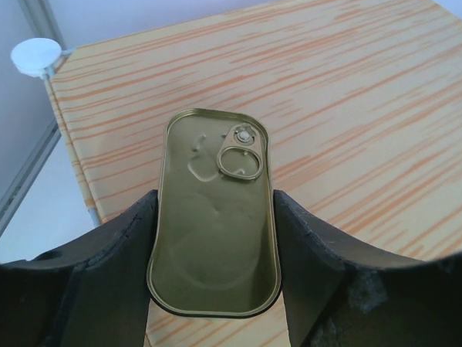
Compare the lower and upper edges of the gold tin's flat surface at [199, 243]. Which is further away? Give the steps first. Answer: Normal (right, down, forward): x=0.19, y=-0.44, z=-0.88
Result: Upper.
